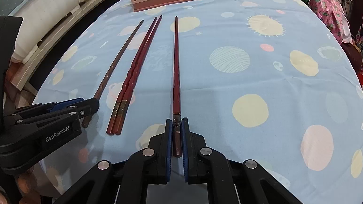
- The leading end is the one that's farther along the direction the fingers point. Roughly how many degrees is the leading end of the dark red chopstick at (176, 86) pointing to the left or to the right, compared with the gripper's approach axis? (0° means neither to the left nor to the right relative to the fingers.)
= 1° to the left
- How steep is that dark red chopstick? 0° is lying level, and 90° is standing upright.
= 2°
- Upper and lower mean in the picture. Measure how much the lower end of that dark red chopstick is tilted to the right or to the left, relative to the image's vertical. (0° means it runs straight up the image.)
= 0°
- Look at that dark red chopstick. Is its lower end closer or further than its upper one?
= closer
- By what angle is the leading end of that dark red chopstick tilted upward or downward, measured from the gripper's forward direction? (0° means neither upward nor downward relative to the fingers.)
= 36° upward
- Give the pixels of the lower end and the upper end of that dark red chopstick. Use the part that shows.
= (177, 157) and (176, 16)
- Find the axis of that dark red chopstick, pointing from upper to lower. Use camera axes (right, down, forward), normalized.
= x=0.03, y=0.83, z=-0.55
